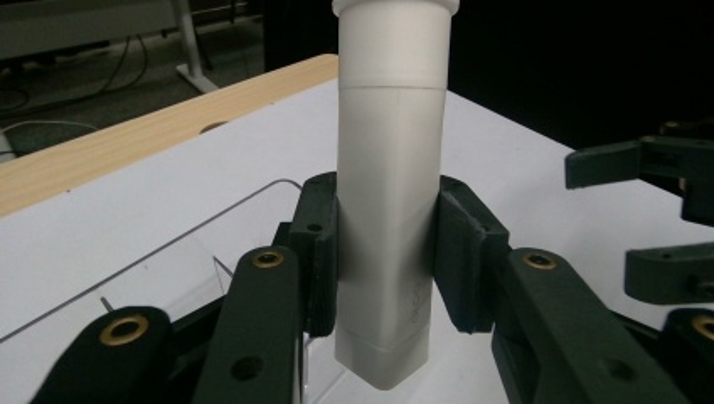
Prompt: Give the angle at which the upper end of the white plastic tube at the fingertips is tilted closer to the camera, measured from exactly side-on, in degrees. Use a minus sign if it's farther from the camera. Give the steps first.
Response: Ends: upper (400,0); lower (375,387)
Axis, lower to upper (right, down, forward): [0.05, -0.99, -0.10]
Result: 6

